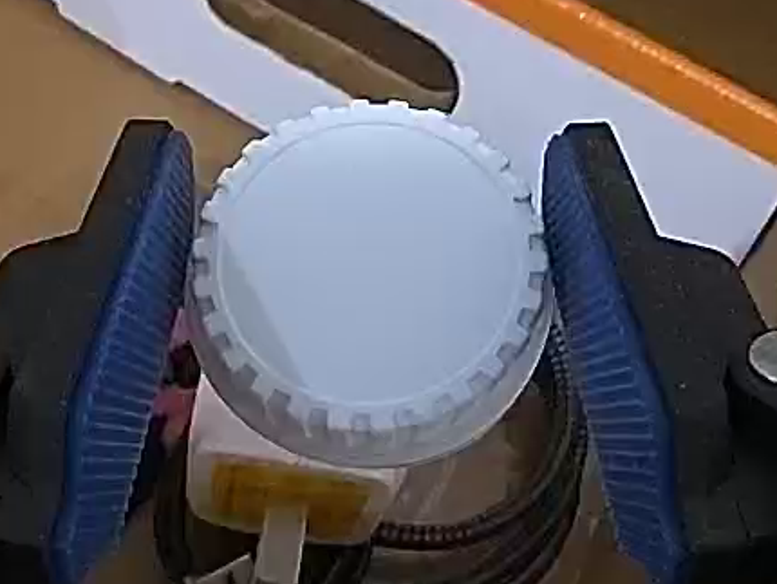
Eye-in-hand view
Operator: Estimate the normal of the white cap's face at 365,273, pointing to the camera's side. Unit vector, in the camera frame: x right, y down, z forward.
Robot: [0.01, -0.34, -0.94]
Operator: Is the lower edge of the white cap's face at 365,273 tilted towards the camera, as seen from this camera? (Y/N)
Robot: Y
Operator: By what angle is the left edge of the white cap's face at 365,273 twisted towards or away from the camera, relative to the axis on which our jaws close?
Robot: 0°.
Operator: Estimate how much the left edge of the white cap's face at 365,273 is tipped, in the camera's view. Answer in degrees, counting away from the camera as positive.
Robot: 0
